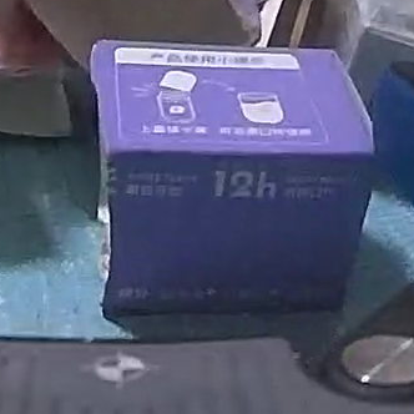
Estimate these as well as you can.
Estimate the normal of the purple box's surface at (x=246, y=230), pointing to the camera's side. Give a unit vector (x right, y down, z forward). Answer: (0.06, 0.63, -0.77)
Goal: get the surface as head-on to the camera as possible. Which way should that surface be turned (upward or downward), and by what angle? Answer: Turn it up by 41°
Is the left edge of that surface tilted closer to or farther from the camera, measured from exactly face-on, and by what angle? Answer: Closer by 7°
